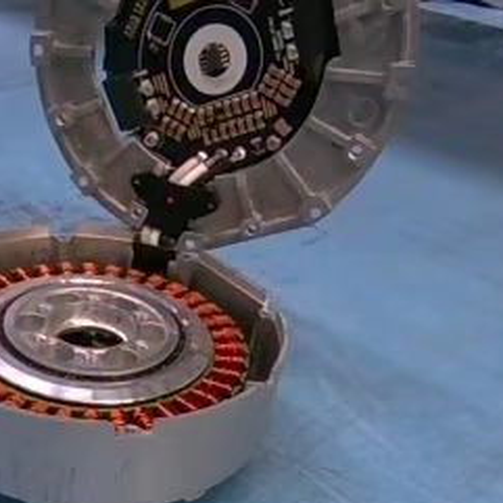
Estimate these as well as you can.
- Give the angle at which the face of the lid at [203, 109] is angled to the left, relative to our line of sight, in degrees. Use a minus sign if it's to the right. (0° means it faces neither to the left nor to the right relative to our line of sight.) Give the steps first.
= Normal (right, down, forward): x=0.00, y=0.24, z=-0.97
Result: 3
